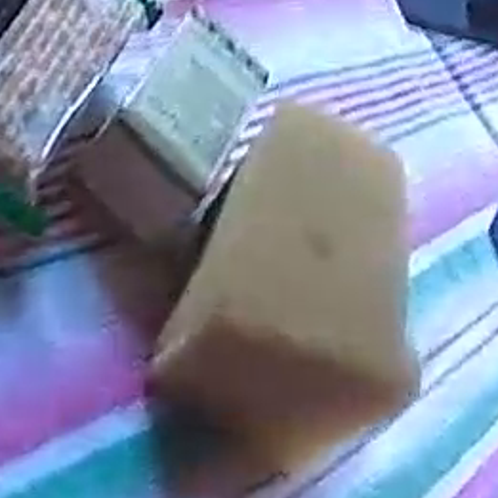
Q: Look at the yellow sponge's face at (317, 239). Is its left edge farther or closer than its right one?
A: closer
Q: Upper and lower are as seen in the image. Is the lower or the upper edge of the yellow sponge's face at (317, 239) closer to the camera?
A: lower
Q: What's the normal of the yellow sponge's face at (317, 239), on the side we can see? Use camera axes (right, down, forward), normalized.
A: x=0.44, y=-0.58, z=-0.68
